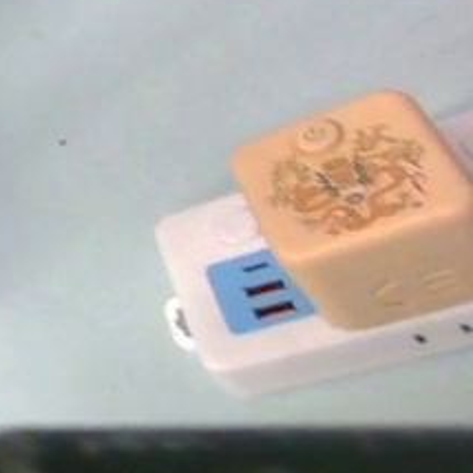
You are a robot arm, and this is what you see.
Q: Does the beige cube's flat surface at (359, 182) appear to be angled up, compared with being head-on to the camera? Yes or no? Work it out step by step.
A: Normal (right, down, forward): x=-0.30, y=-0.46, z=-0.84
Result: yes
